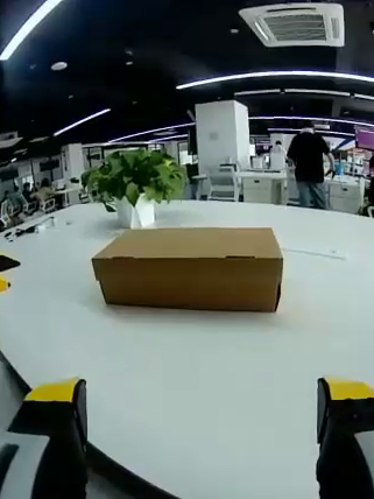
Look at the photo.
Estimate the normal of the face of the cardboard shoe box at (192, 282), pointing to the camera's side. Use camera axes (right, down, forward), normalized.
x=-0.21, y=0.38, z=-0.90
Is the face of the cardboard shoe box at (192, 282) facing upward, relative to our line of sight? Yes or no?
no
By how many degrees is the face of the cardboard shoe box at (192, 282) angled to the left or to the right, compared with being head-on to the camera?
to the left by 13 deg
